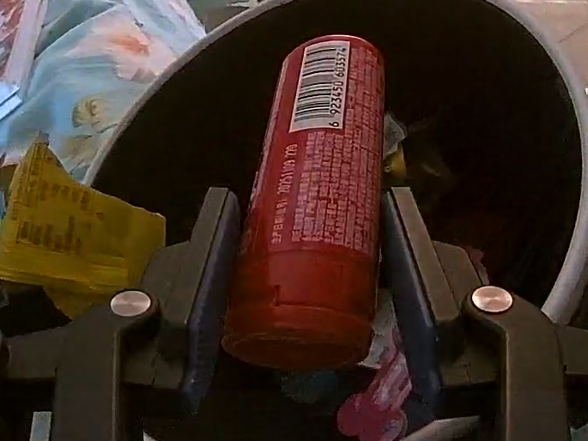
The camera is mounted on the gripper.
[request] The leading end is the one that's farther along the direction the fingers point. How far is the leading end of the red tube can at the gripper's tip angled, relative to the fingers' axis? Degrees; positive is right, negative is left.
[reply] 8
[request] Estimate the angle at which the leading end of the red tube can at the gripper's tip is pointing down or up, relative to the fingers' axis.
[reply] Up by 28 deg.
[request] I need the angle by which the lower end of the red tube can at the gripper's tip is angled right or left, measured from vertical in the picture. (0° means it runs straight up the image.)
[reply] Left by 8 deg.
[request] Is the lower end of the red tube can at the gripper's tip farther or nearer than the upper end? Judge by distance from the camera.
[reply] Nearer.
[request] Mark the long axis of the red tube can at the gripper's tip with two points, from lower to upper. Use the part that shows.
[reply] (293, 371) and (339, 34)
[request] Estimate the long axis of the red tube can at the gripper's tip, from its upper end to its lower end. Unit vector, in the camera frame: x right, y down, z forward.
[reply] [-0.14, 0.86, -0.50]
